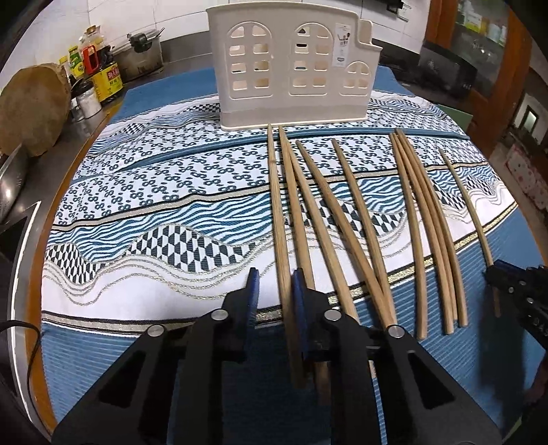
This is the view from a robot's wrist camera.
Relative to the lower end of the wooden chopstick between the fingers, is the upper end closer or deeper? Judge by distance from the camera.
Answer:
deeper
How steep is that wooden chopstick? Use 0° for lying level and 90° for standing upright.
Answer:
0 degrees
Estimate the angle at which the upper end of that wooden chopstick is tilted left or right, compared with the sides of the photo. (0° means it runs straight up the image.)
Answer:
6 degrees left
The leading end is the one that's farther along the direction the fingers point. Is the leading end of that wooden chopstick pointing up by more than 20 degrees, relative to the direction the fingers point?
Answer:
yes
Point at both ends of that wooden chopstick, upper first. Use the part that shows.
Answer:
(267, 124) and (296, 388)
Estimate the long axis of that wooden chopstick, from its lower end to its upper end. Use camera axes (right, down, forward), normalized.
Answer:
(-0.08, -0.83, 0.55)
